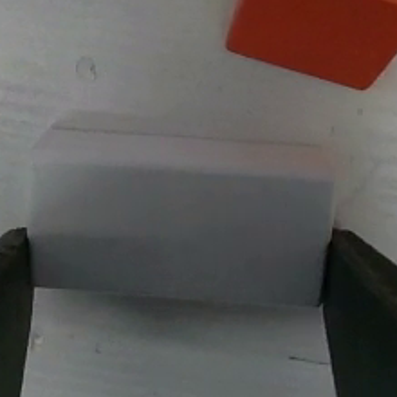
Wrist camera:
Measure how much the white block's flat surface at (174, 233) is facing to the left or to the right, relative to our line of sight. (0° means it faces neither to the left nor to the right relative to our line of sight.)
left by 5°
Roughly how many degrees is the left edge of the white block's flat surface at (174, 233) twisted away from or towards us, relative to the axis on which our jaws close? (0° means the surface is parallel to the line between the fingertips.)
away by 4°
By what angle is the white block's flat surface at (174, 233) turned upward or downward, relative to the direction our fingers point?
up by 37°
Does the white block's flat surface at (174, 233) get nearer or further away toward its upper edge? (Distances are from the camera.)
nearer
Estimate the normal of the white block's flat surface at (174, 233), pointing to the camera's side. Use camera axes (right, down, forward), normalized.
(-0.05, 0.30, -0.95)
